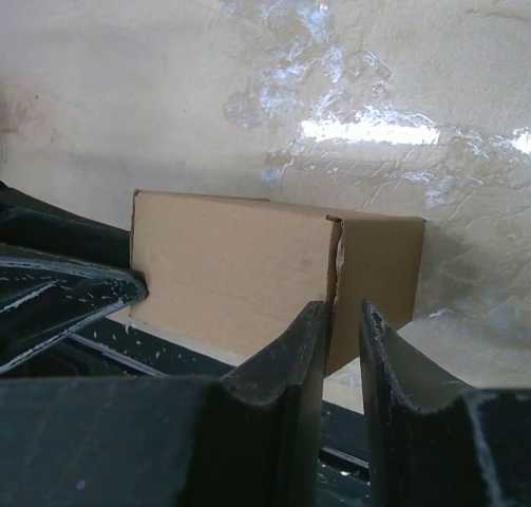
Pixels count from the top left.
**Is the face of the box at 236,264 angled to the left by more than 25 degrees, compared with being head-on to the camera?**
yes

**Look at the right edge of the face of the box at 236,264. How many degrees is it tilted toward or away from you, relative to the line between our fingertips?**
27 degrees toward me

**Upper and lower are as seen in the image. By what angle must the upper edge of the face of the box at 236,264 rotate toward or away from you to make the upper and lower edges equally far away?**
turn it 7 degrees away from me

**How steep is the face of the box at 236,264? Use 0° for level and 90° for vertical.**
1 degree

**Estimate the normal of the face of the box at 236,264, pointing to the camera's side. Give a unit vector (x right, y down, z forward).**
(-0.62, 0.07, -0.78)

